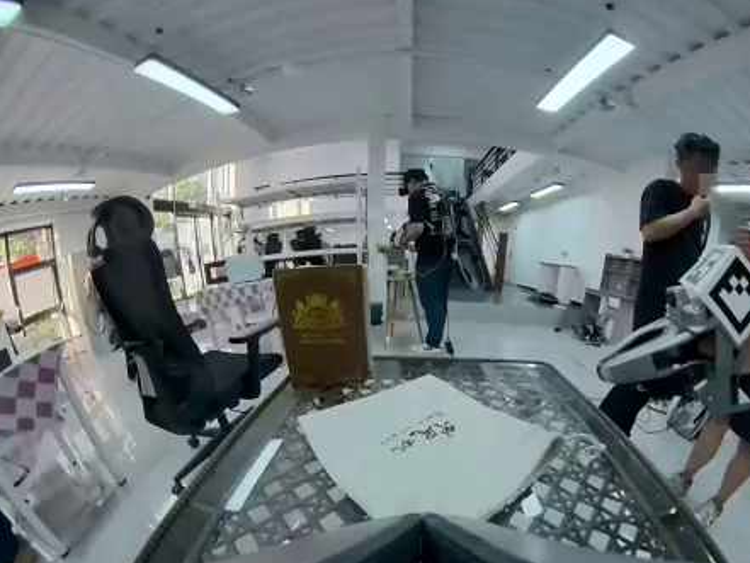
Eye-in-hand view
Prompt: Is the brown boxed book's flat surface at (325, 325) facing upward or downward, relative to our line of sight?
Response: downward

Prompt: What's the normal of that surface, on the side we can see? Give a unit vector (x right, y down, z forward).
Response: (-0.05, 0.08, -1.00)

